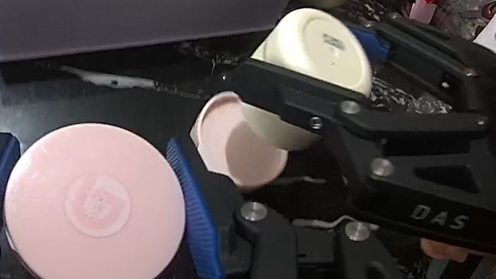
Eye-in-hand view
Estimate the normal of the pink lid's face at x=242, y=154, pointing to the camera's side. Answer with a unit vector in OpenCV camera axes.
x=0.40, y=-0.49, z=-0.77

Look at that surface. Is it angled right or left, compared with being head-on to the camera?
right

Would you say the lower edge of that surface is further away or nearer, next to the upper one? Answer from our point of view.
nearer

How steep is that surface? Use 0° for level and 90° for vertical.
5 deg

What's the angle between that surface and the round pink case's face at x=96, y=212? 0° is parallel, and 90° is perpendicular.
9 deg

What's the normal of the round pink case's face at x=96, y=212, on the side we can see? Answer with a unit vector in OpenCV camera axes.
x=0.51, y=-0.38, z=-0.77

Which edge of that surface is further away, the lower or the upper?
the upper edge

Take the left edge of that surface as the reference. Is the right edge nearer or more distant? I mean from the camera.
more distant

